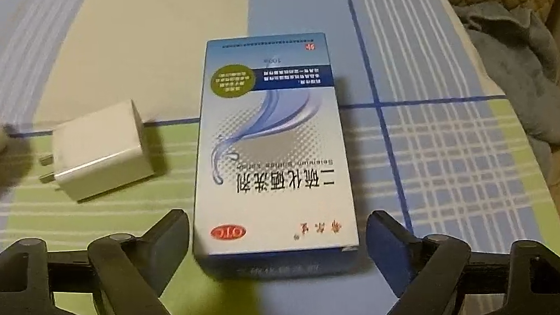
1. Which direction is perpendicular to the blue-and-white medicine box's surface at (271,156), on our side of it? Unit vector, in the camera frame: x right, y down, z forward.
(-0.04, -0.51, -0.86)
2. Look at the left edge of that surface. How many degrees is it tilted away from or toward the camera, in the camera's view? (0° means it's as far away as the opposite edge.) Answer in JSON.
{"direction": "away", "degrees": 4}
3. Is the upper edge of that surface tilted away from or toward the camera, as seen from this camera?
Away
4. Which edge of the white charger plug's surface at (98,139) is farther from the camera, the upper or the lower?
Upper
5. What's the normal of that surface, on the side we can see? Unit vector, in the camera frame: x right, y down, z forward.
(-0.03, -0.51, -0.86)
